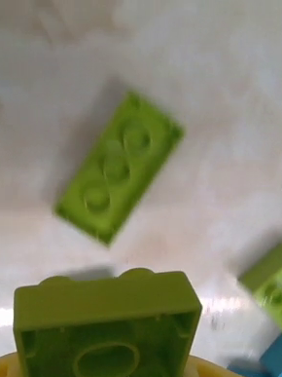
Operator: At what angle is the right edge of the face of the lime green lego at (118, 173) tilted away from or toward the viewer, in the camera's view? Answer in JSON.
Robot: {"direction": "away", "degrees": 6}
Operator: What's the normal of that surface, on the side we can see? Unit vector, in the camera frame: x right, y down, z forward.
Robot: (0.17, 0.12, -0.98)
